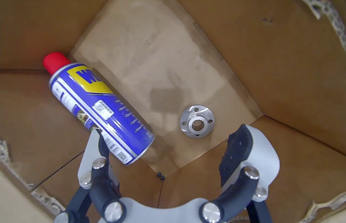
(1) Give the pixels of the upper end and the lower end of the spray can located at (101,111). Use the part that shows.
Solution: (47,55) and (143,153)
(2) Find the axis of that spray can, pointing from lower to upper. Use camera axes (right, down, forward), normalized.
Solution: x=-0.67, y=-0.74, z=-0.09
